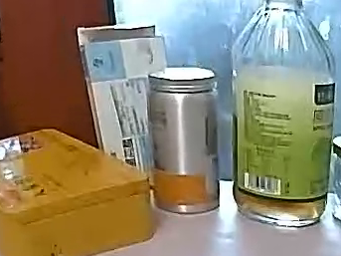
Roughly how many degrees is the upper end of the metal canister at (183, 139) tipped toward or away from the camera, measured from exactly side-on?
Toward the camera by 12°
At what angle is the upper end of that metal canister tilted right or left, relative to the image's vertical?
Left by 5°
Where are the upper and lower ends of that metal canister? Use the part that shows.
(176, 67) and (189, 212)
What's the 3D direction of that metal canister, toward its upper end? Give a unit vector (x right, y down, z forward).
(-0.07, -0.98, -0.19)
